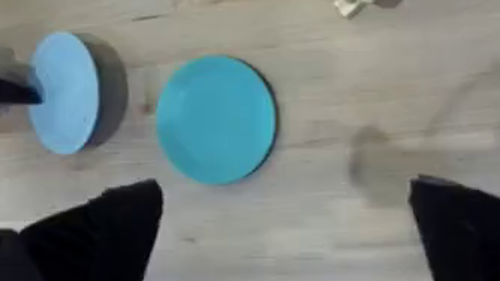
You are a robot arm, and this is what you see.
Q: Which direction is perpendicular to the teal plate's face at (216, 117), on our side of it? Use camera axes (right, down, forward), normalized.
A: [-0.36, 0.03, -0.93]
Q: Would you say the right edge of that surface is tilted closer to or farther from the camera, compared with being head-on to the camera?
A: closer
